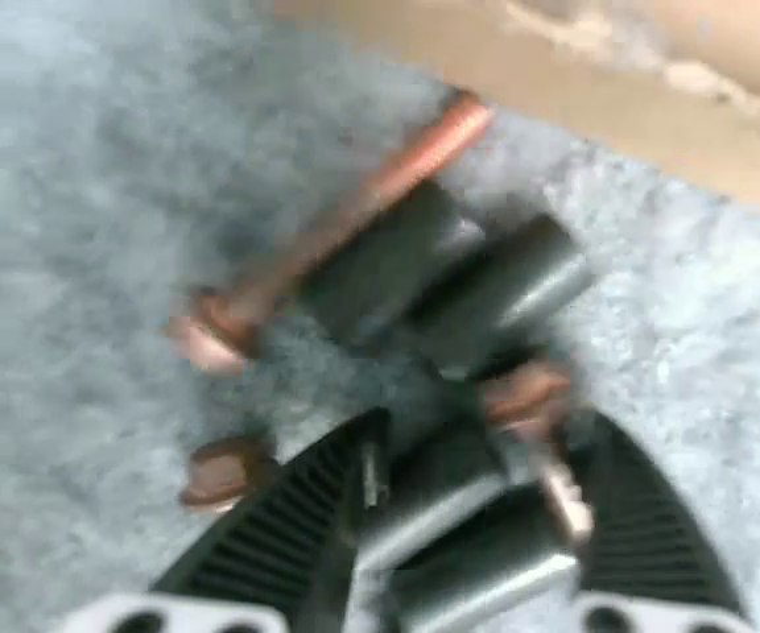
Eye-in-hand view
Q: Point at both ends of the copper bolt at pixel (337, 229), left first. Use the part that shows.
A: (186, 358) and (484, 102)
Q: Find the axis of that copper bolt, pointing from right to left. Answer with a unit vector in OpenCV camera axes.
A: x=-0.76, y=0.64, z=0.13
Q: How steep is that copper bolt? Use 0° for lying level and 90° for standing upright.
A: 3 degrees
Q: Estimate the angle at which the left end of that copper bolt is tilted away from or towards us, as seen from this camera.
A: 6 degrees away
